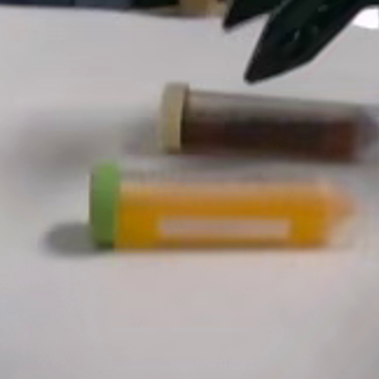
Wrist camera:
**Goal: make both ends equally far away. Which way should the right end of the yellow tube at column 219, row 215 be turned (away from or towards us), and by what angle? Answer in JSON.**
{"turn": "towards", "degrees": 5}

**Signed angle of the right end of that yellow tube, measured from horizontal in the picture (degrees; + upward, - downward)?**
-2

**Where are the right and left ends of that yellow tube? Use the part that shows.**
column 353, row 219 and column 89, row 212

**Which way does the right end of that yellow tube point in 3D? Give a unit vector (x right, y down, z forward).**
x=1.00, y=0.03, z=0.05

